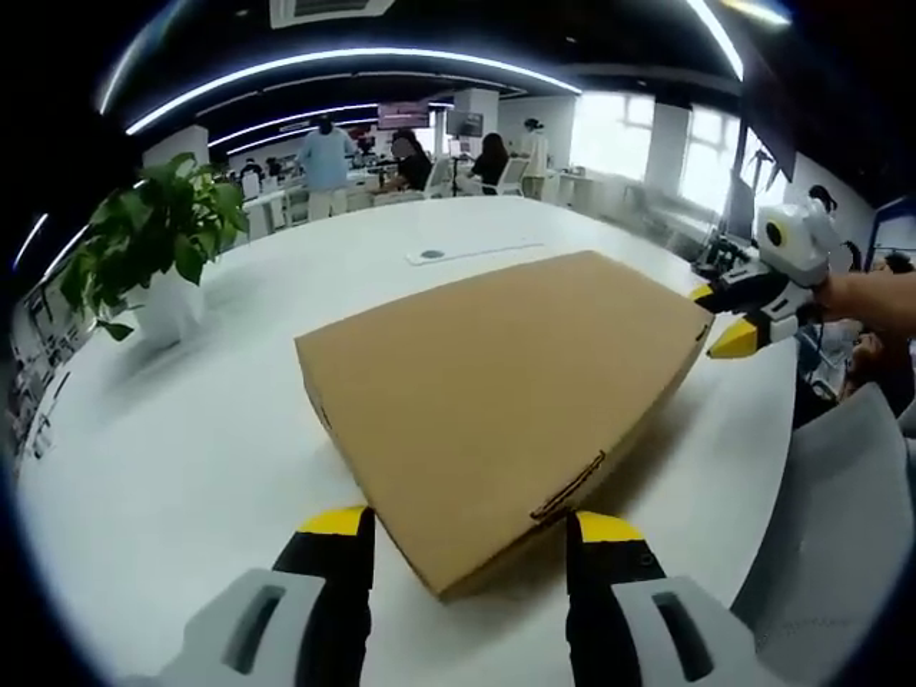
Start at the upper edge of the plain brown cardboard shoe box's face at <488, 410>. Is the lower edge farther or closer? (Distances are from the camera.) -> Closer.
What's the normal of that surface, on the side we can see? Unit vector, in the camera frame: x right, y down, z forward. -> (0.01, -0.80, -0.61)
